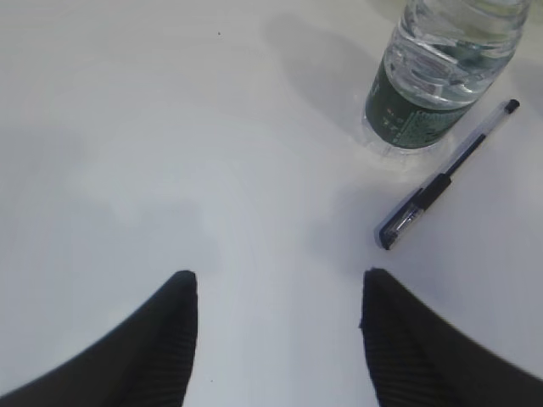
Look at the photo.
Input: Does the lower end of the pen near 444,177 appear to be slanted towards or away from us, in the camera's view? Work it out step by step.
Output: Ends: lower 381,245; upper 516,99
Axis, upper to lower (right, down, forward): [-0.71, 0.68, -0.21]
Result: Towards.
